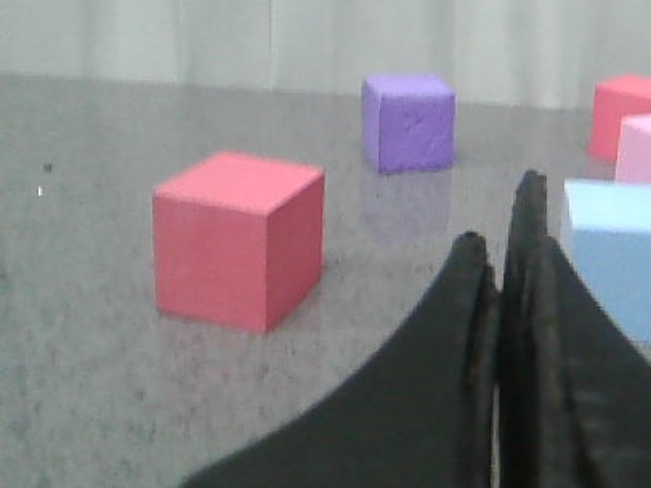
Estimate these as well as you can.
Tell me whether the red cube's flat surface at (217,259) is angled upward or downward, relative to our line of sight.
Down
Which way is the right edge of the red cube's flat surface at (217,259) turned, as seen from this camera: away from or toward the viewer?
Toward
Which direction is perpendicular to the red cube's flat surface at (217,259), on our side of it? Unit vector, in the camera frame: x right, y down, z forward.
(-0.43, 0.38, -0.82)
